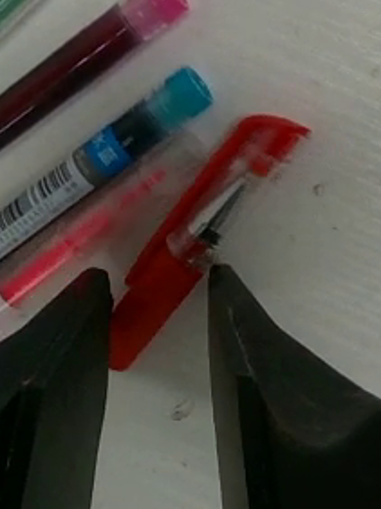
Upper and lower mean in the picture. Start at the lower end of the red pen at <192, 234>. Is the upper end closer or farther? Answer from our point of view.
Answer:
Closer
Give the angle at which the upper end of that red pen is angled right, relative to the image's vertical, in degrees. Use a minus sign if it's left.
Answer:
35
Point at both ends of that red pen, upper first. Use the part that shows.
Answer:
<280, 109> and <103, 361>
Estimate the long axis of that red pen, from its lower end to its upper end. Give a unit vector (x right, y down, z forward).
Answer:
(0.55, -0.76, -0.34)
